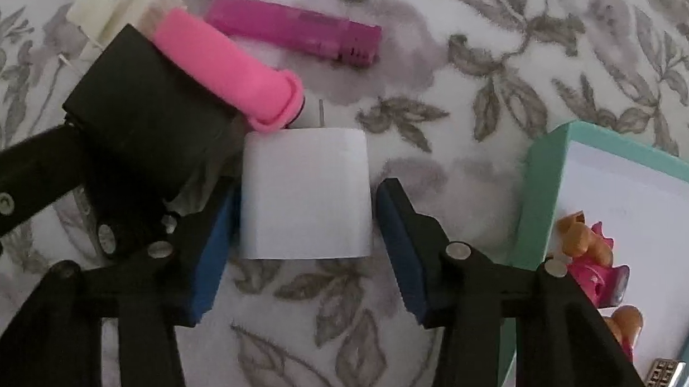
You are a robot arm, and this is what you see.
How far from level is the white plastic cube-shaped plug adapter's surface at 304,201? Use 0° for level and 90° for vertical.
4°
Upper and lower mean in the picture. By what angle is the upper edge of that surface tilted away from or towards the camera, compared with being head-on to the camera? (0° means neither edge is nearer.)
away by 4°
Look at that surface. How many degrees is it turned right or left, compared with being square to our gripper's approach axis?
left by 2°
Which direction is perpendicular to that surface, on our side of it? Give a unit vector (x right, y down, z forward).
(0.08, -0.09, -0.99)
